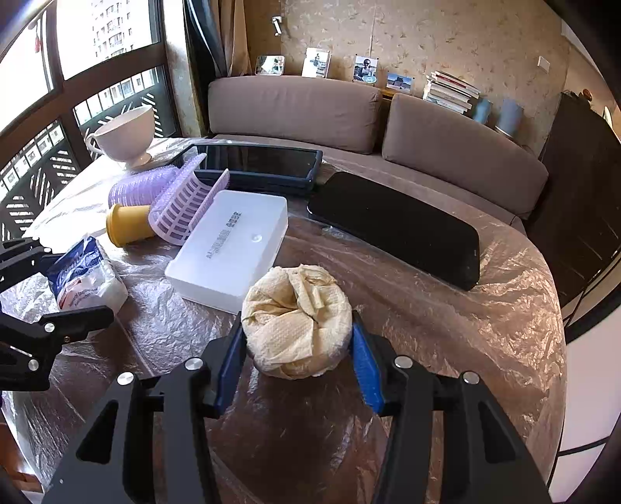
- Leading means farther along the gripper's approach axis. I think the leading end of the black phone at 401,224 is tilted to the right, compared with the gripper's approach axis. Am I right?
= No.
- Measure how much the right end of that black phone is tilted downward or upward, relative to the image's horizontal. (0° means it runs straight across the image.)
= 25° downward.
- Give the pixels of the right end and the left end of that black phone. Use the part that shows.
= 484,268 and 313,188
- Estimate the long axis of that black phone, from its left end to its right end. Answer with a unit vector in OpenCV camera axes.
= (0.87, 0.41, -0.27)
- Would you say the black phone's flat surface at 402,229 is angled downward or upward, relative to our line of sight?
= Upward.
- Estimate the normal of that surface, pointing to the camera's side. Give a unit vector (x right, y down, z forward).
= (0.04, -0.60, -0.80)
